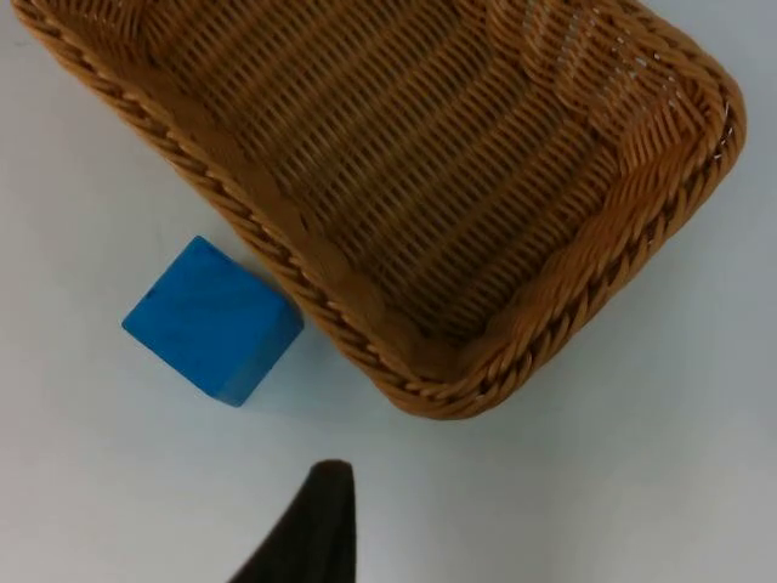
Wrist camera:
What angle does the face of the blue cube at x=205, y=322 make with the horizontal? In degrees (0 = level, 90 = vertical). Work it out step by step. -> Normal (right, down, forward): (-0.03, -0.24, -0.97)
Up: (-0.04, -0.17, -0.98)
Result: 4 deg
